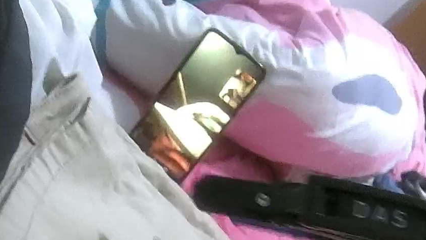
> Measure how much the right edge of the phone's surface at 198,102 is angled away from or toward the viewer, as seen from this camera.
Away from the viewer by 7 degrees.
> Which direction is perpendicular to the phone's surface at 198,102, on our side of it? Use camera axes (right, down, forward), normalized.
[0.15, 0.15, -0.98]
